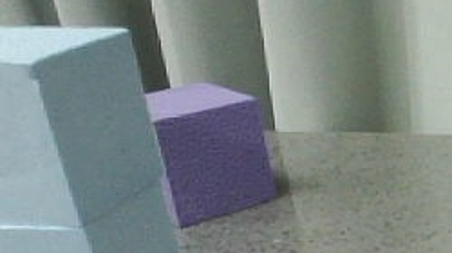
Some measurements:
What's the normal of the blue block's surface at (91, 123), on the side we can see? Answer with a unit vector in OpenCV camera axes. [0.89, 0.01, -0.45]
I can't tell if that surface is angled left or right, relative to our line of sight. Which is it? right
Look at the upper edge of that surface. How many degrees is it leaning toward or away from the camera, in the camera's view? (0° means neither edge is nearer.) 0°
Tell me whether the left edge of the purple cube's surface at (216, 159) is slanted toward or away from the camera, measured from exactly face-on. toward the camera
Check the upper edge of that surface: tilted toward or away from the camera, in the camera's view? toward the camera
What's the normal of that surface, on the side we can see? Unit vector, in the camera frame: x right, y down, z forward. [0.47, 0.13, -0.88]
